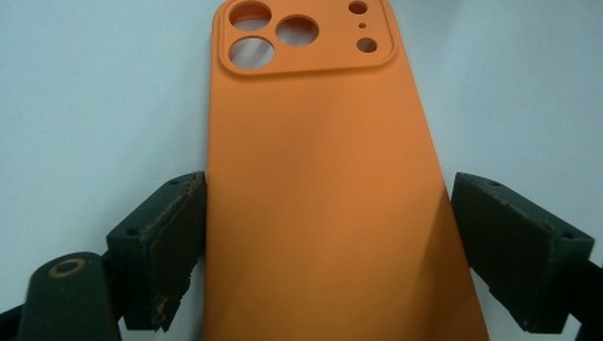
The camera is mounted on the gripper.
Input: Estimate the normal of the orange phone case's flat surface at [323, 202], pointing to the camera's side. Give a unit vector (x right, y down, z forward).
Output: [0.01, -0.36, -0.93]
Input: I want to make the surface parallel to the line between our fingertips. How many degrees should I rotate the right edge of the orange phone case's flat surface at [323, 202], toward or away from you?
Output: 0 deg.
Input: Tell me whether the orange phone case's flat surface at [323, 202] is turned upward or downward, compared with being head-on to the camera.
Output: Up.
